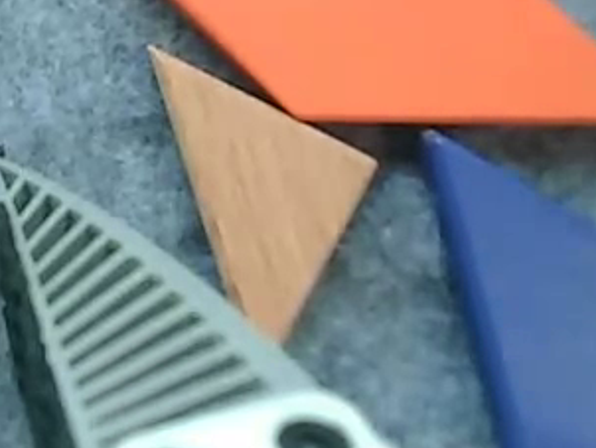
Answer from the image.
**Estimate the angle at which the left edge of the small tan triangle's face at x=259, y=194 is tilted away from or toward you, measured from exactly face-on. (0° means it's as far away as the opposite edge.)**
8° toward me

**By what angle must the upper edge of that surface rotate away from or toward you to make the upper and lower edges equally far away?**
Turn it 5° away from me

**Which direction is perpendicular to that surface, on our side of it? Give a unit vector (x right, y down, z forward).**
x=0.17, y=0.12, z=-0.98

